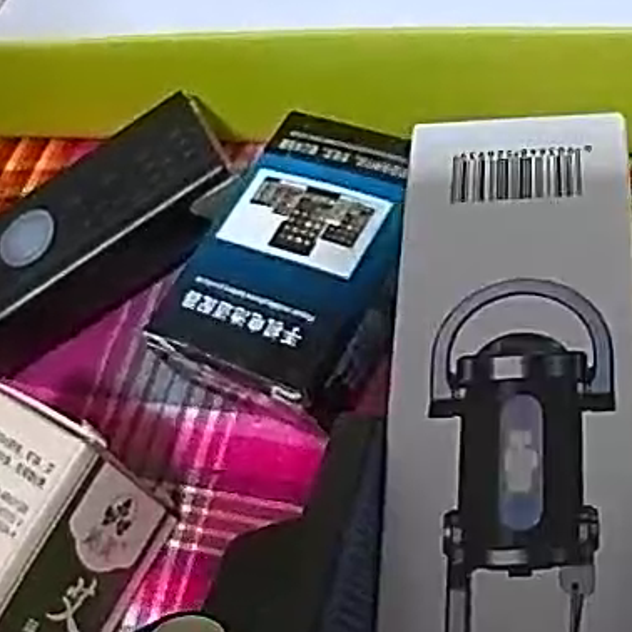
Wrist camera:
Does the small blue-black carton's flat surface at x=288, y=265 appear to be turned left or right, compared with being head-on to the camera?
left

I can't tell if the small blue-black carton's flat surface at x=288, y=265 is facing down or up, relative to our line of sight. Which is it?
up

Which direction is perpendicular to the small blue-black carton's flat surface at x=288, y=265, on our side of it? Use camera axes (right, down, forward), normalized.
(-0.33, -0.52, -0.79)

